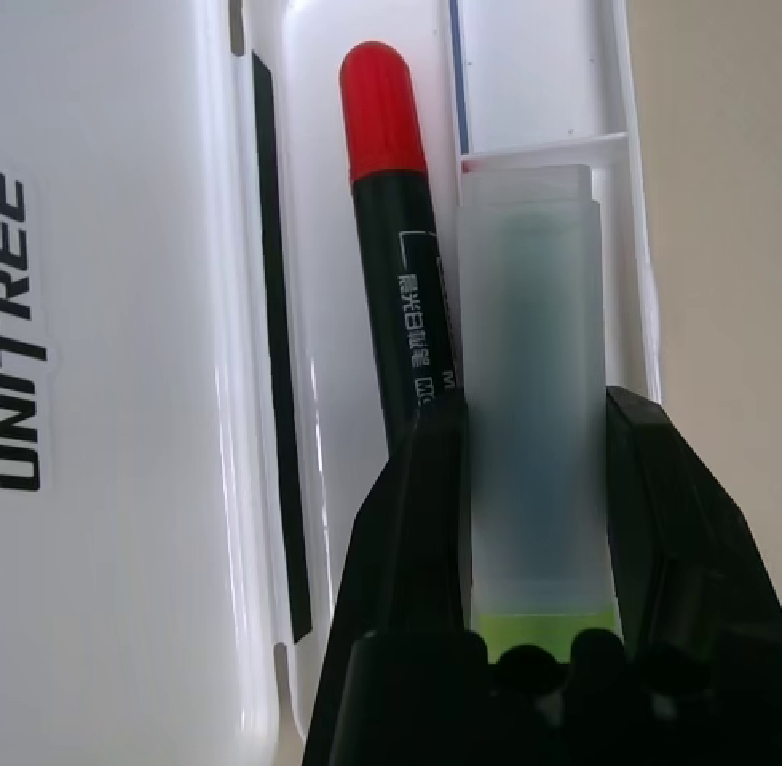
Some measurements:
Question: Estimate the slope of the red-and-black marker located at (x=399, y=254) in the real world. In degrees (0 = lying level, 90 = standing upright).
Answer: 2°

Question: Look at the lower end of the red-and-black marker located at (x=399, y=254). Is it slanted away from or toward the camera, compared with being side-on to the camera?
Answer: toward

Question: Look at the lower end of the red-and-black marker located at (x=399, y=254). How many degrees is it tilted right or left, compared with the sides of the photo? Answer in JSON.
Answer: {"direction": "right", "degrees": 9}

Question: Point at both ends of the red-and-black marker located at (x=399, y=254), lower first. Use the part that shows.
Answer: (x=429, y=442) and (x=366, y=42)

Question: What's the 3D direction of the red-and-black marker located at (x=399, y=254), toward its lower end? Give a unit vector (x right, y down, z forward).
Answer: (0.15, 0.98, -0.11)

